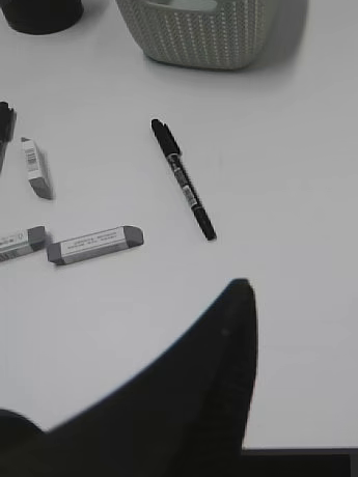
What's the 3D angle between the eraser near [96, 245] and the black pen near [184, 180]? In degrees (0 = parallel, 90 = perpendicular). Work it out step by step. Ends: right [142, 233]; left [47, 257]
Axis, left to right (right, down, forward): x=0.97, y=-0.26, z=0.00
Other ends: upper [155, 118]; lower [211, 240]
Other axis, lower to upper: x=-0.30, y=-0.76, z=0.58
Result: 84°
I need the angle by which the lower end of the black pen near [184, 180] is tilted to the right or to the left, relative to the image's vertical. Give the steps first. Ends: lower [211, 240]; upper [155, 118]
Result: Right by 25°
